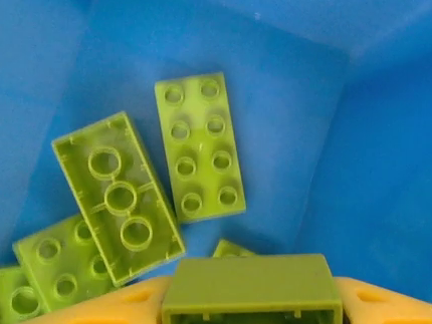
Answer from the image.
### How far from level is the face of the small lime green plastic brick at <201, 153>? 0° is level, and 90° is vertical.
2°.

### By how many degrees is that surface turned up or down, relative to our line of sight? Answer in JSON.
{"direction": "down", "degrees": 1}

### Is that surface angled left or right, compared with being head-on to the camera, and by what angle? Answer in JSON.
{"direction": "right", "degrees": 2}

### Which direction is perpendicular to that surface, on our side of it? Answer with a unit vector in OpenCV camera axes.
[0.07, 0.03, -1.00]

